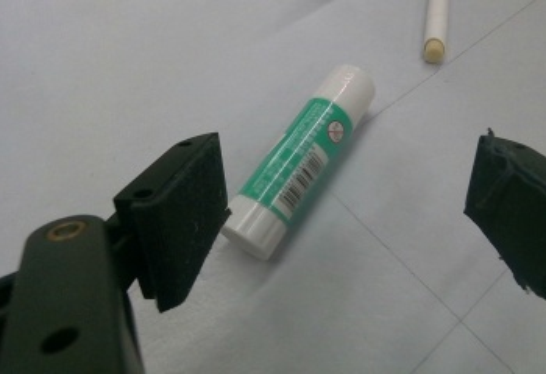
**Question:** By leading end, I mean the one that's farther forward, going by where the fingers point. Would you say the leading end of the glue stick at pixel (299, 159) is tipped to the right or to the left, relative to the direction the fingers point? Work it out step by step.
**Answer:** Ends: upper (364, 73); lower (234, 244)
Axis, lower to upper (right, down, forward): x=0.57, y=-0.75, z=0.33
Fingers: x=0.14, y=-0.30, z=0.94
Result: right

